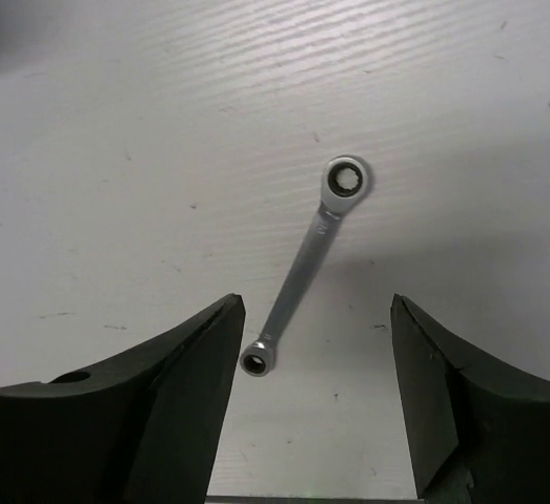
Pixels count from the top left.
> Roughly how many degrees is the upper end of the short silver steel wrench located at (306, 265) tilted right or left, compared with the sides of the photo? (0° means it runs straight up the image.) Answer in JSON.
{"direction": "right", "degrees": 26}
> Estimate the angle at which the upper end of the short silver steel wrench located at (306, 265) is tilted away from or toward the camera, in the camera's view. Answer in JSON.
{"direction": "toward", "degrees": 30}
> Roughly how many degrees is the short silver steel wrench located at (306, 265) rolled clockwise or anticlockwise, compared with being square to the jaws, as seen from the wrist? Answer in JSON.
{"direction": "clockwise", "degrees": 27}
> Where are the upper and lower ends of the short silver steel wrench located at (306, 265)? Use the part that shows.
(359, 157) and (251, 375)
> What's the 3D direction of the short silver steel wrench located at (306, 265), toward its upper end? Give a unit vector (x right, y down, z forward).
(0.36, -0.81, -0.46)
